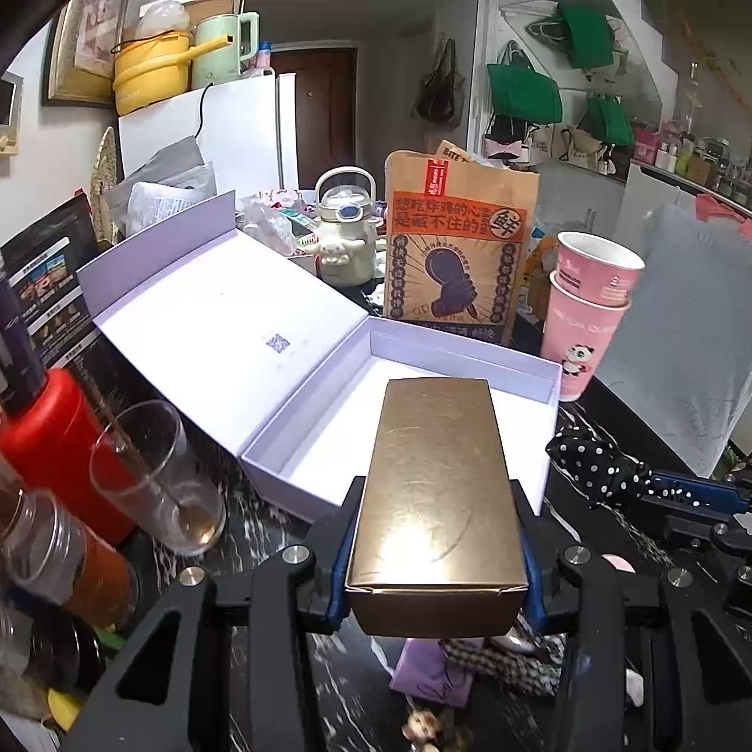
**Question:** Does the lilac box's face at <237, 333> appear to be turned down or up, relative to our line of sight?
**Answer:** Up

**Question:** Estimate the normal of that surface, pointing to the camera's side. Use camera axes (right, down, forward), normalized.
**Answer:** (0.33, -0.57, -0.75)

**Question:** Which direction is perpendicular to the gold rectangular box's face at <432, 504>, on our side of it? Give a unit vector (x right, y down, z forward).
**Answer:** (-0.08, -0.87, -0.48)

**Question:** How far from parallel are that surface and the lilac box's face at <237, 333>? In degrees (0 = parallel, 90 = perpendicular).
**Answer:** 33°

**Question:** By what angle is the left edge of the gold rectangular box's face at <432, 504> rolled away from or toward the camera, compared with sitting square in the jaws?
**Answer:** 0°

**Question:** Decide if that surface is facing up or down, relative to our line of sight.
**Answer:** Up

